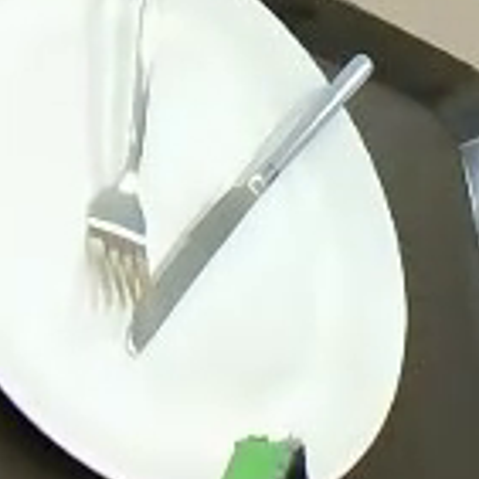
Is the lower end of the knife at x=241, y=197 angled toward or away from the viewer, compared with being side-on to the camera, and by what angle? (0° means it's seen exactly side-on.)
Toward the viewer by 42°.
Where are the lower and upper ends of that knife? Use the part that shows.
x=120, y=340 and x=365, y=56
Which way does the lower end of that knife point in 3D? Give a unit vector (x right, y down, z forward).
(-0.50, 0.60, -0.63)
